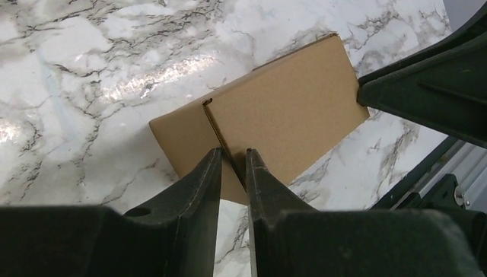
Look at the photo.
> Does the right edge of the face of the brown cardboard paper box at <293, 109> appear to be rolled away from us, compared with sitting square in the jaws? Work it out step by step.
Normal (right, down, forward): x=0.49, y=-0.06, z=-0.87
Line between the fingertips: x=1.00, y=0.00, z=-0.01
Result: yes
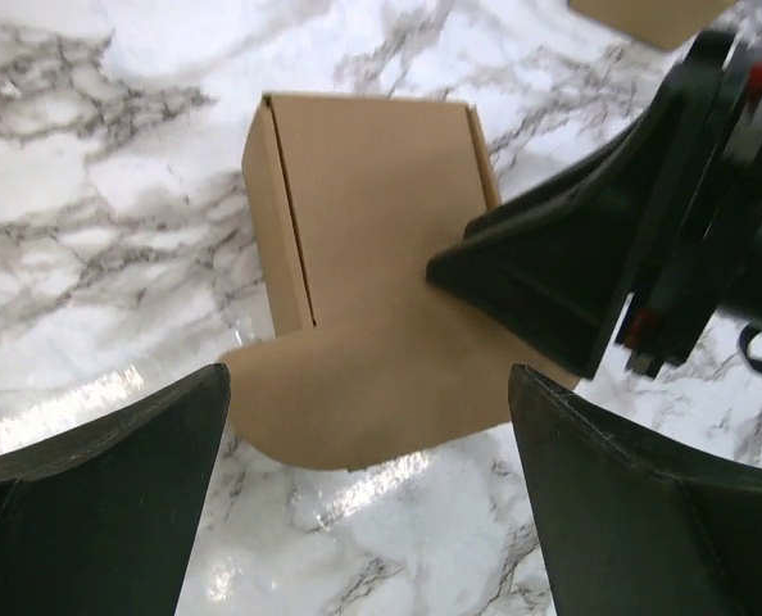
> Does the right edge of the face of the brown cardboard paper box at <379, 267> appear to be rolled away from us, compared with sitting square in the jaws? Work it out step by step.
Normal (right, down, forward): x=0.37, y=-0.25, z=-0.89
Line between the fingertips: x=1.00, y=0.00, z=-0.02
Result: yes
